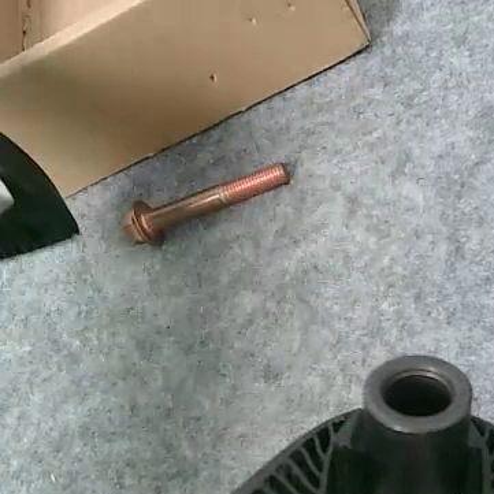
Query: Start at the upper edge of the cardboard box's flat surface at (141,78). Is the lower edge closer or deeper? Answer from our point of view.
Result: deeper
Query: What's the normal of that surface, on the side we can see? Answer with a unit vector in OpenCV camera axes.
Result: (0.15, 0.83, -0.53)
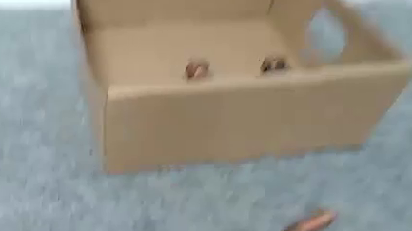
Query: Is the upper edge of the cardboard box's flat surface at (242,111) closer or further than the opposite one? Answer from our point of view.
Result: closer
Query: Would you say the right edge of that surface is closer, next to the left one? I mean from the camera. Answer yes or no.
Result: no
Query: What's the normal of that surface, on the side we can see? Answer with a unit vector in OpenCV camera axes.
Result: (0.29, 0.65, -0.70)
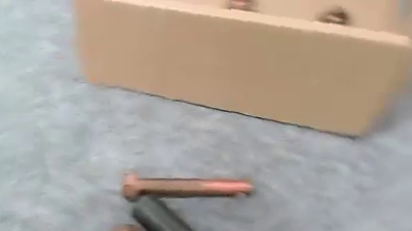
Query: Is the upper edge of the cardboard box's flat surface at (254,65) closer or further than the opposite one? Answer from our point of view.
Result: closer
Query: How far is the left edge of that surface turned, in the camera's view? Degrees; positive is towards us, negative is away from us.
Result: -16
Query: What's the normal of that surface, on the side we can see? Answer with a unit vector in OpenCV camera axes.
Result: (-0.27, 0.69, -0.67)
